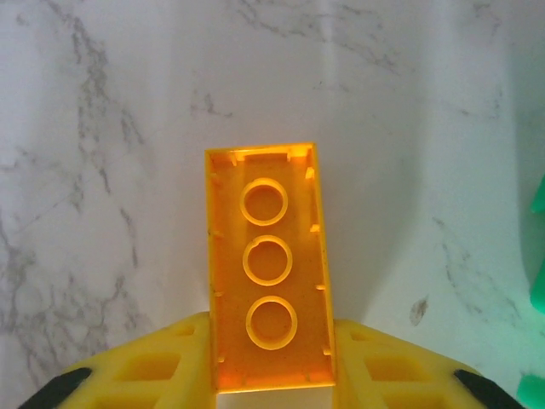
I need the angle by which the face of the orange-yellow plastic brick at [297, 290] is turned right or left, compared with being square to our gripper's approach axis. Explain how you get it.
Normal (right, down, forward): [-0.04, -0.22, -0.97]
Fingers: [0.01, -0.41, 0.91]
Result: Left by 2 degrees.
